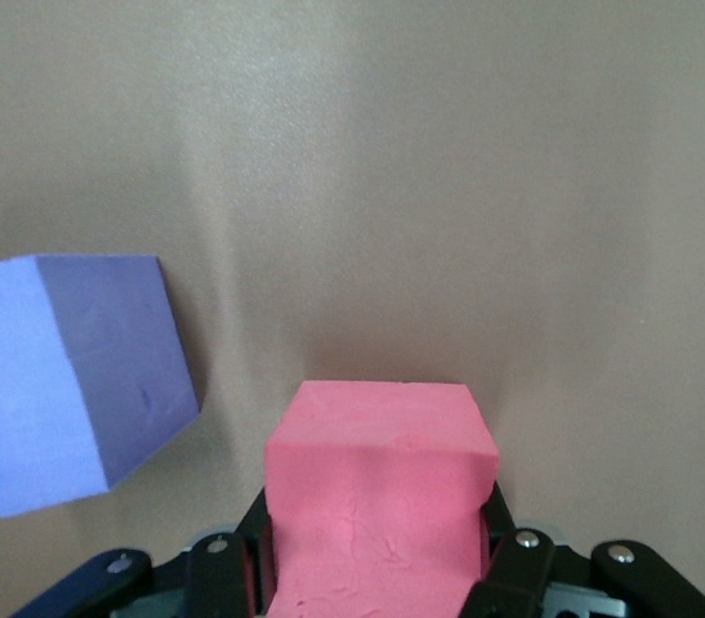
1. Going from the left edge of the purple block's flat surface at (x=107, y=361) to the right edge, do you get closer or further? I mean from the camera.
further
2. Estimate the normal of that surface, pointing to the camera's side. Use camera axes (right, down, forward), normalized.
x=0.97, y=-0.22, z=-0.11
